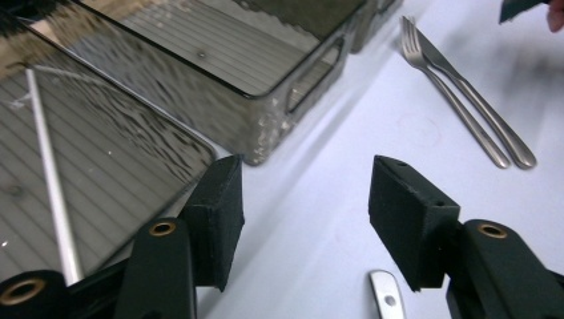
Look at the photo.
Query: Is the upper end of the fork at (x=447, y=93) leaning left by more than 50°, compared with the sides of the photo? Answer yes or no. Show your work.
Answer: Ends: upper (x=392, y=26); lower (x=506, y=167)
Result: no
